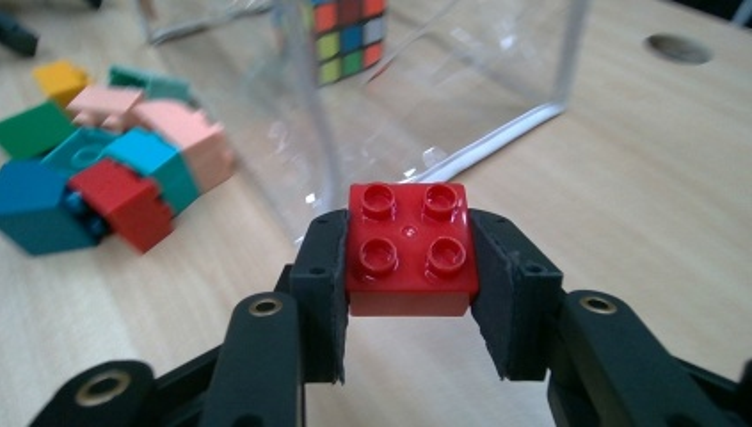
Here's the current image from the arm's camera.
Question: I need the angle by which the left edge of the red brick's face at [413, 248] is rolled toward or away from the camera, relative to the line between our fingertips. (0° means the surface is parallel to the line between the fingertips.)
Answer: away by 2 degrees

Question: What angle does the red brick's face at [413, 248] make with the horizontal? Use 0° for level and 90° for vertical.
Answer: 3 degrees

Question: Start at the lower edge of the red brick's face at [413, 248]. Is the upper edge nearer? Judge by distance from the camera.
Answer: no

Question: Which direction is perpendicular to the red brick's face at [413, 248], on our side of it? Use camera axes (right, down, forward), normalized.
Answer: (-0.02, -0.61, -0.79)

